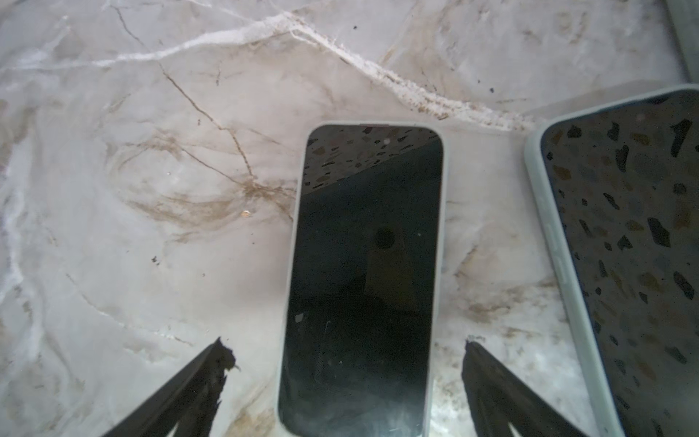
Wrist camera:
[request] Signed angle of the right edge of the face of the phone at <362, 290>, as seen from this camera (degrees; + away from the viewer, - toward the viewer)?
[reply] -5
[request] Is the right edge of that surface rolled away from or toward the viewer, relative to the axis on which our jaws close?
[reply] Toward the viewer
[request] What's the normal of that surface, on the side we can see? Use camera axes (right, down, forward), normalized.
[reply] (-0.14, -0.07, -0.99)
